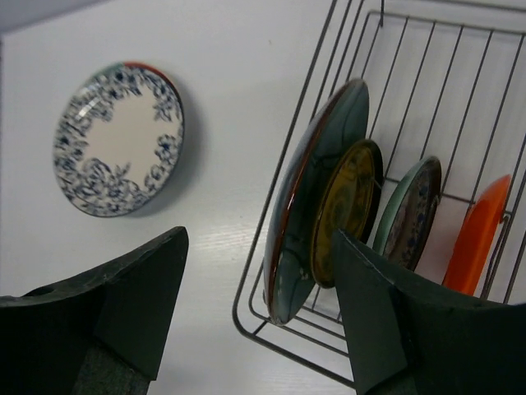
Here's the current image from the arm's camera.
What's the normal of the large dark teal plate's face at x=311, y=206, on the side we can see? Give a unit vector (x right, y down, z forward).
(0.83, 0.31, -0.47)
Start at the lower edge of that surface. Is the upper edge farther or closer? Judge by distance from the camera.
Closer.
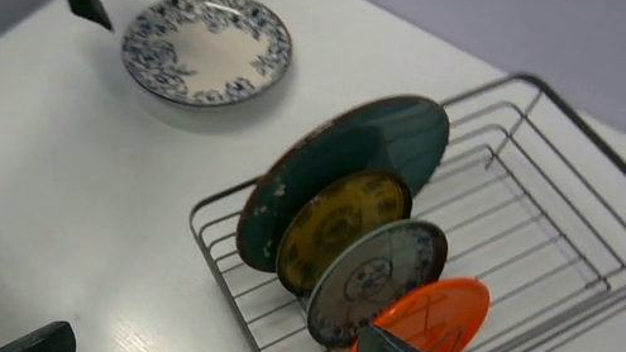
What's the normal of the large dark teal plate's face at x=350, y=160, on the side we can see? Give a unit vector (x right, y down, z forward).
(0.47, 0.69, -0.55)
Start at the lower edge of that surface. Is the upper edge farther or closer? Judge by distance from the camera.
Closer.
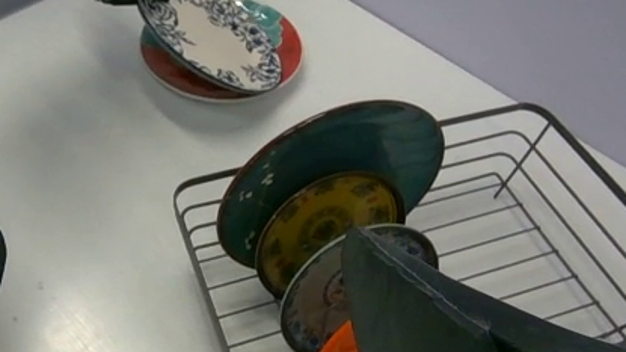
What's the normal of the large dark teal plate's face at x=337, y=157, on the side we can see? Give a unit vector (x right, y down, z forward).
(0.38, 0.70, -0.60)
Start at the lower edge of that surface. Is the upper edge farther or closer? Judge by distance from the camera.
Closer.
